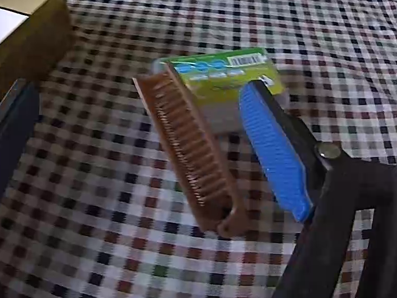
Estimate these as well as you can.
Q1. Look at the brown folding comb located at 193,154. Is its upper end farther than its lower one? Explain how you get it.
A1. Ends: upper 156,68; lower 231,239
Axis, lower to upper (right, down, forward): x=-0.40, y=-0.90, z=0.16
Result: yes

